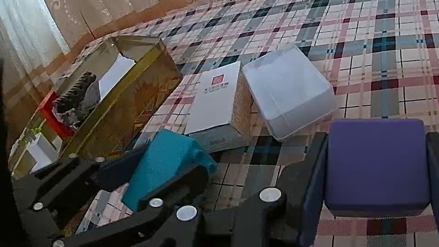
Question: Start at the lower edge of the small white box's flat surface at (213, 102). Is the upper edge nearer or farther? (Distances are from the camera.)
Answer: Farther

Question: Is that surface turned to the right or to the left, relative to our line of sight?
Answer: To the left

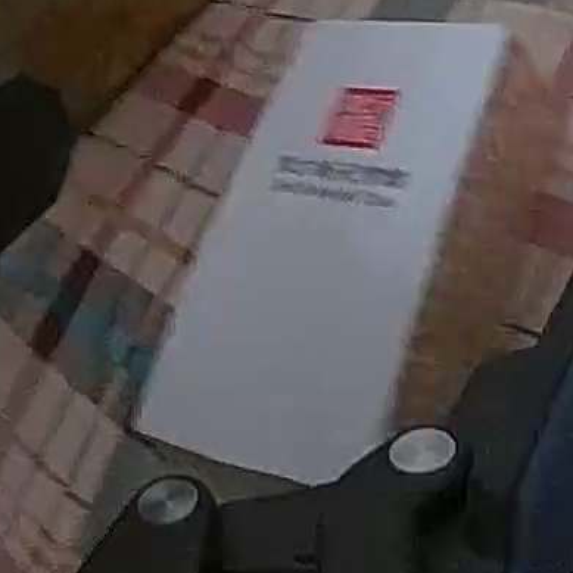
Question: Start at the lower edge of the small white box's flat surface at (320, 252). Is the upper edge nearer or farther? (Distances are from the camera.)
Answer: Farther

